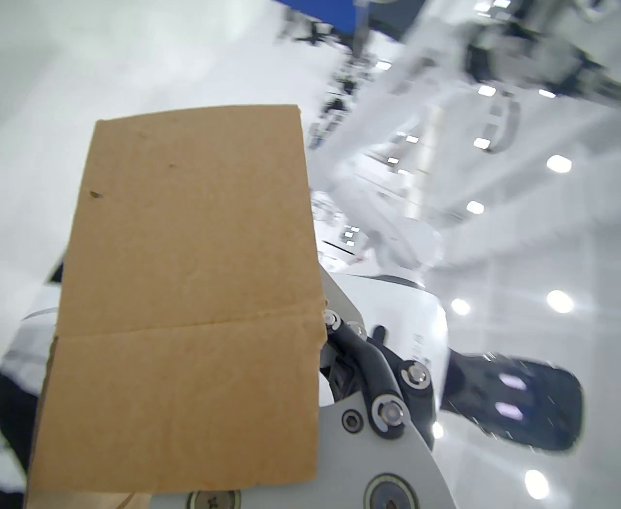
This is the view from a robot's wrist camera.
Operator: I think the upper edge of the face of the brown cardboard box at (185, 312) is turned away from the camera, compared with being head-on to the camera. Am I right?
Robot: yes
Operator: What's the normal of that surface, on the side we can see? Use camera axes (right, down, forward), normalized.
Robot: x=0.10, y=-0.38, z=-0.92
